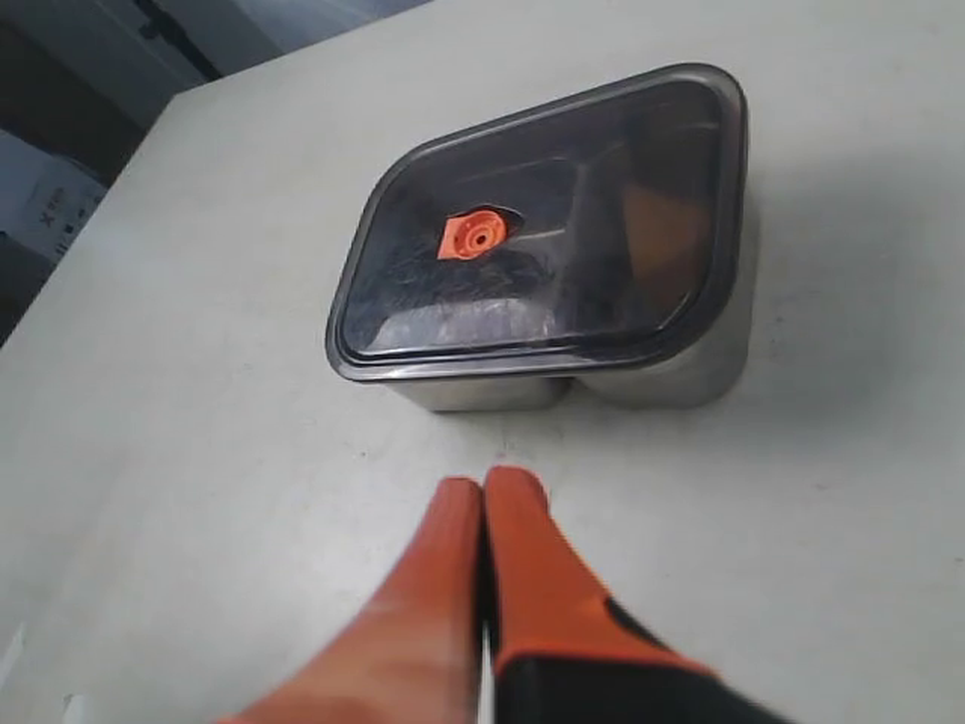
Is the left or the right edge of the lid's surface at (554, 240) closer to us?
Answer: right
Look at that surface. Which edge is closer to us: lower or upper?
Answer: lower
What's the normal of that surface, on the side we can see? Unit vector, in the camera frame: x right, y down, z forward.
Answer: [-0.53, -0.49, -0.69]
